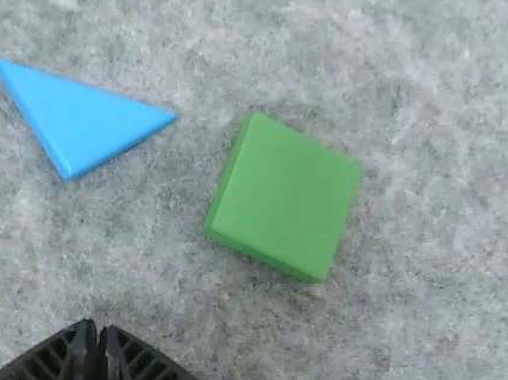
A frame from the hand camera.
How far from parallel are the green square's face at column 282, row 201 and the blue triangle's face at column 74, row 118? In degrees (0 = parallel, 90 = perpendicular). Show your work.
Normal (right, down, forward): (0.41, -0.22, -0.89)
Other normal: (0.42, -0.23, -0.88)
Result: 2°
